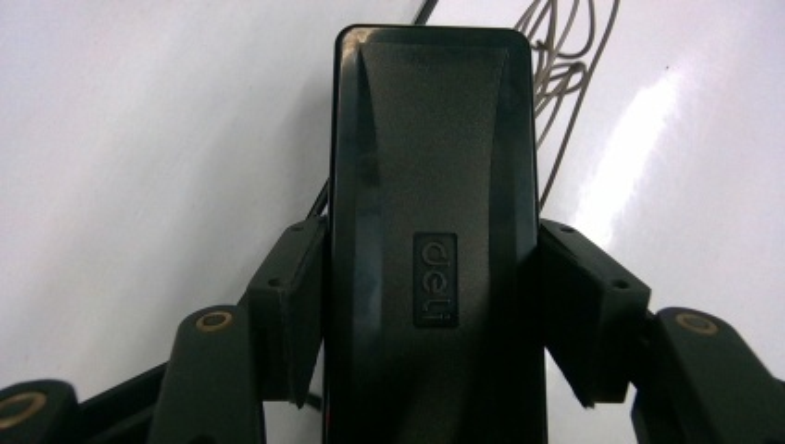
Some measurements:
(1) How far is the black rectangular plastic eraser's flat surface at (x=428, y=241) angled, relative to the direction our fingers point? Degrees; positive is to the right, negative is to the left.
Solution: 1
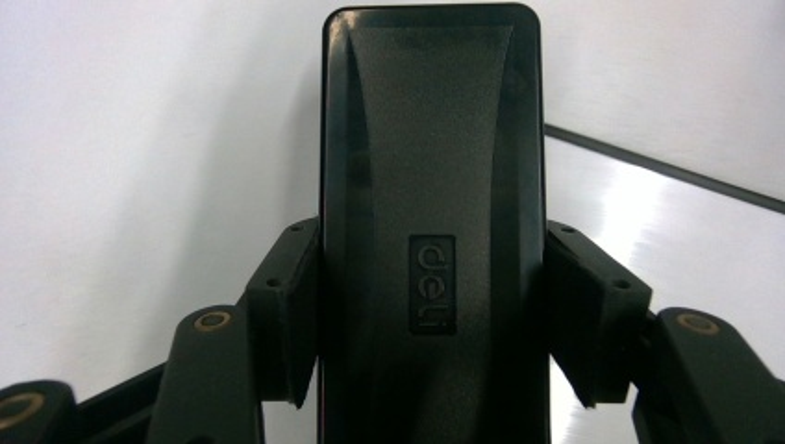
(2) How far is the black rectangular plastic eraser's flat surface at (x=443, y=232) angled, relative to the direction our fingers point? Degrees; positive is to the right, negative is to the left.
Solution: -1
